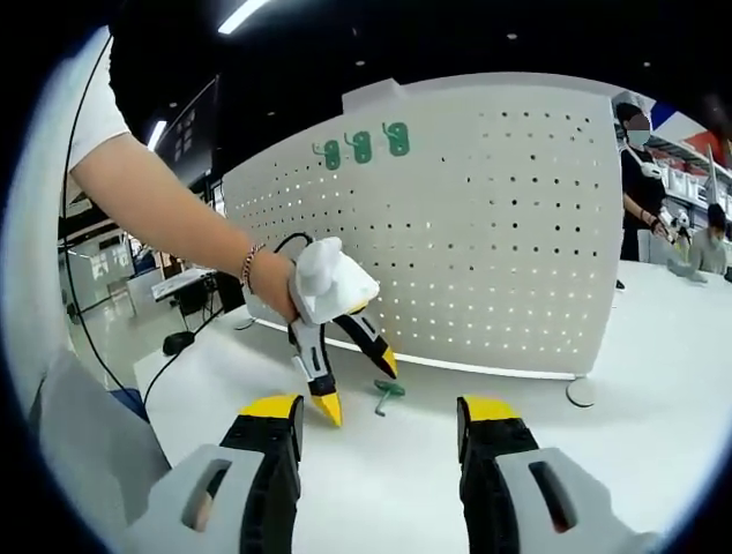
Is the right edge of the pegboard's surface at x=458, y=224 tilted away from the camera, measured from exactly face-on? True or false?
false
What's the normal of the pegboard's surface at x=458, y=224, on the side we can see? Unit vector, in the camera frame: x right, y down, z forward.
(-0.50, 0.31, -0.81)
